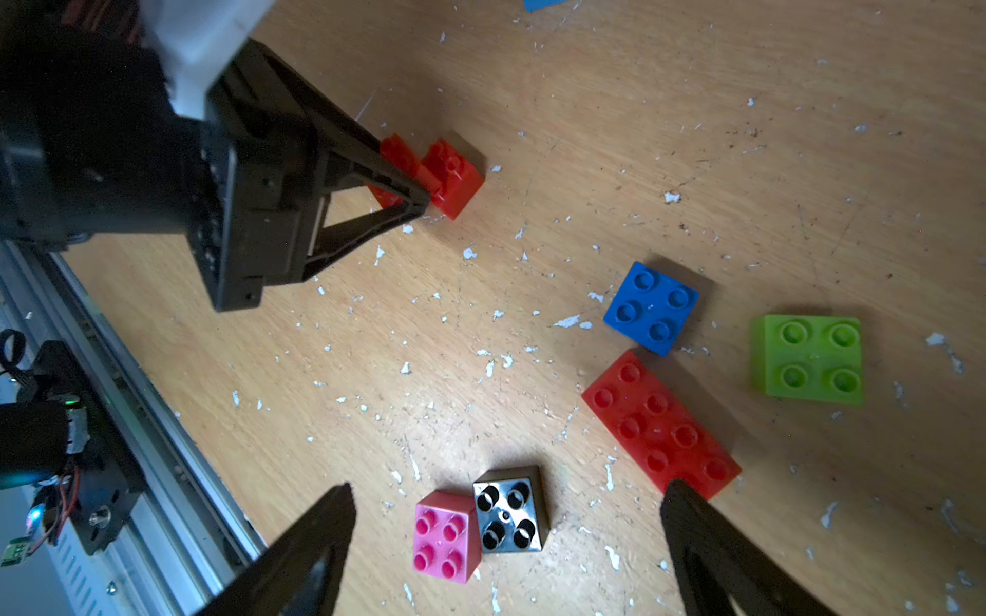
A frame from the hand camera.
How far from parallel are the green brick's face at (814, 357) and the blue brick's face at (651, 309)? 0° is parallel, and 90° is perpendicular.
3°
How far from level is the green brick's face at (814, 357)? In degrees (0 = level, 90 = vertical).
2°
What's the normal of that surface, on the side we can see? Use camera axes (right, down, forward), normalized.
(-0.36, -0.15, -0.92)
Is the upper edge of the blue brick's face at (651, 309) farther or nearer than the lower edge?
Farther
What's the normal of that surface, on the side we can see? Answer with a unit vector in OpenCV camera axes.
(-0.31, -0.15, -0.94)
